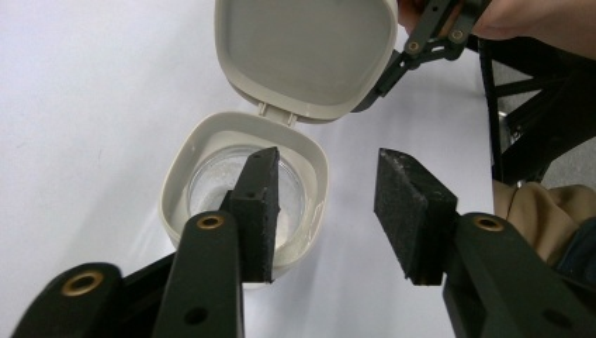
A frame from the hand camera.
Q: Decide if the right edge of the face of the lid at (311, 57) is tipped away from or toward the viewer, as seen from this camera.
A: toward
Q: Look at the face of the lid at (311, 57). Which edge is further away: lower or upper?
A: lower
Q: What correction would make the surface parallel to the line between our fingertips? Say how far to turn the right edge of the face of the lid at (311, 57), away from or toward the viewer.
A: turn it 20 degrees away from the viewer
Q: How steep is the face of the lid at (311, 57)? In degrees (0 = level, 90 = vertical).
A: 89 degrees
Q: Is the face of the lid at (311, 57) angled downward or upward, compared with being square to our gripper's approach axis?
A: down
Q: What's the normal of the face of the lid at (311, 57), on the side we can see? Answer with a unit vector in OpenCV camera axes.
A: x=-0.34, y=0.80, z=-0.49
